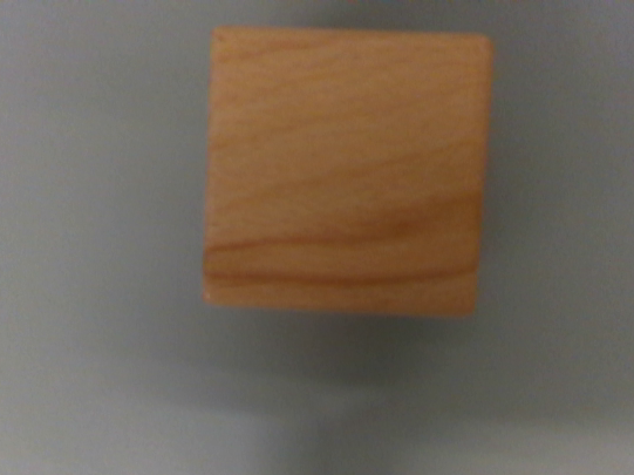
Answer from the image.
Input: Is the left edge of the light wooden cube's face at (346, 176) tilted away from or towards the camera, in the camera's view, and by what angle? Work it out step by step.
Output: Normal (right, down, forward): x=0.00, y=0.02, z=-1.00
Result: Towards by 2°
